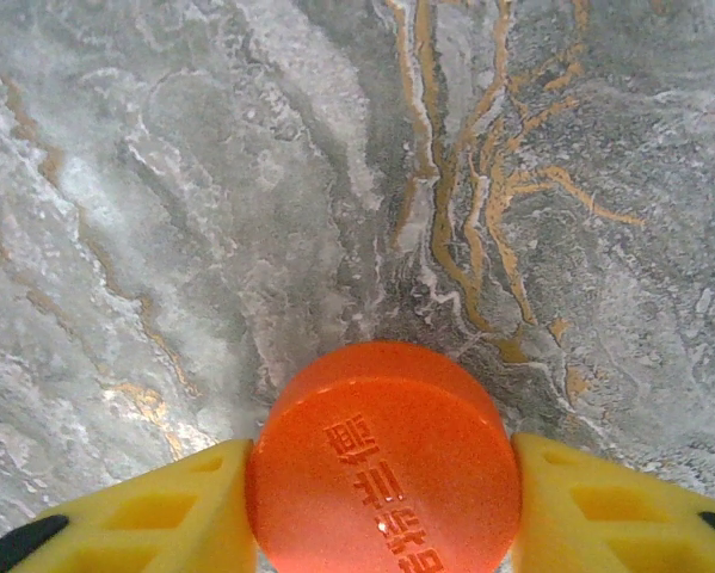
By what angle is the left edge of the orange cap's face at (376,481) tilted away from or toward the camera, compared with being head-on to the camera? 3° away
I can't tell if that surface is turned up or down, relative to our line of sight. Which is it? down
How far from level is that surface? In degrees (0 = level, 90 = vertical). 1°
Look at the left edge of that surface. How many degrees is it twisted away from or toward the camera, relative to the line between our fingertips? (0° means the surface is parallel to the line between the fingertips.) 3° away
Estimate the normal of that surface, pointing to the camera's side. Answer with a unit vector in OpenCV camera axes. [-0.09, 0.22, -0.97]
